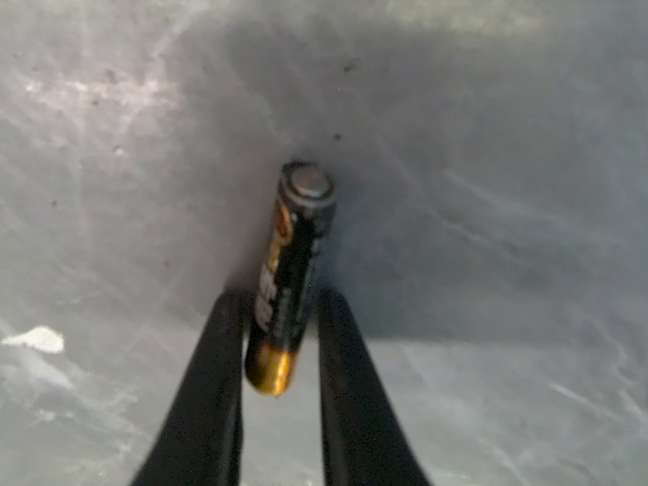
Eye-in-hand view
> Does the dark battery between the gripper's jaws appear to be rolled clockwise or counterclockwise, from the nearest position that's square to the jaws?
CW.
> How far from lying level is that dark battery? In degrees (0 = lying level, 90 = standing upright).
3 deg.
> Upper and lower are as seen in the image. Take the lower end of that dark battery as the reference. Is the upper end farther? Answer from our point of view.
No.
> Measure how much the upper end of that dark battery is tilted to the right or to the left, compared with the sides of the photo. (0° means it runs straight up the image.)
Right by 12 deg.
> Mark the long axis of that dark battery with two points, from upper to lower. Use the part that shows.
<312, 163> and <264, 393>
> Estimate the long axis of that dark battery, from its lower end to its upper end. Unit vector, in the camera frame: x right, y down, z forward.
[0.21, -0.75, -0.62]
